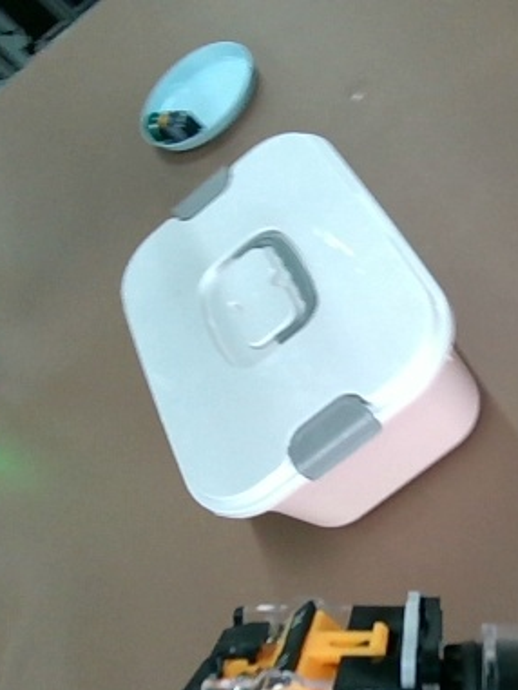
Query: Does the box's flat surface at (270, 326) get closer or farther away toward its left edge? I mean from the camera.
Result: Farther away.
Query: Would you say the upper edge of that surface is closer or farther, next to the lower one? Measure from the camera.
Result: Farther.
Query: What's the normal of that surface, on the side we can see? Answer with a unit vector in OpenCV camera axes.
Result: [-0.58, -0.47, -0.66]
